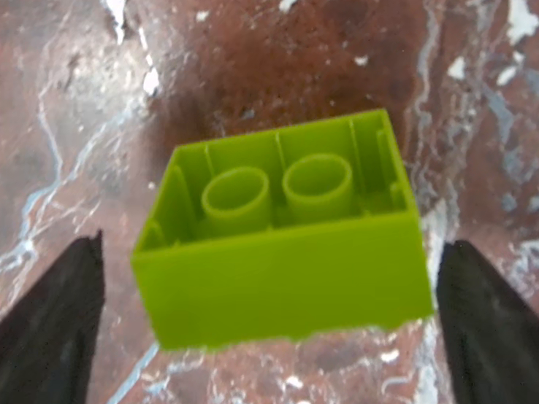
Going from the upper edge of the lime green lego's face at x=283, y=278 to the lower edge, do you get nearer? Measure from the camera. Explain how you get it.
Normal (right, down, forward): x=-0.05, y=0.62, z=-0.78
Result: No.
